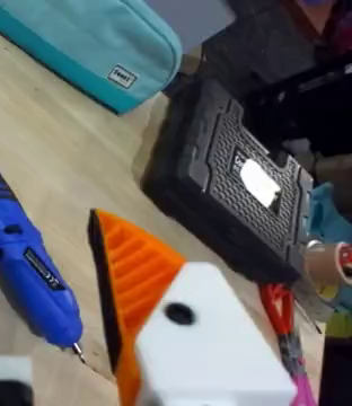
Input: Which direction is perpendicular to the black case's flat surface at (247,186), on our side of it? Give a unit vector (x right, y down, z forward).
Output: [0.76, -0.20, -0.62]
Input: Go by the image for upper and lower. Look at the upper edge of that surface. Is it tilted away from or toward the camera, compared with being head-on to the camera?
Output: Away
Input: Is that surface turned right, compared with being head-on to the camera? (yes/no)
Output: Yes
